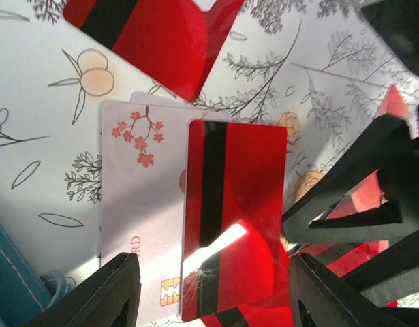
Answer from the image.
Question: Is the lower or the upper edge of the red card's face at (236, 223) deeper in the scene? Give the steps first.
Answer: Normal (right, down, forward): x=0.52, y=0.12, z=-0.85
Result: the lower edge

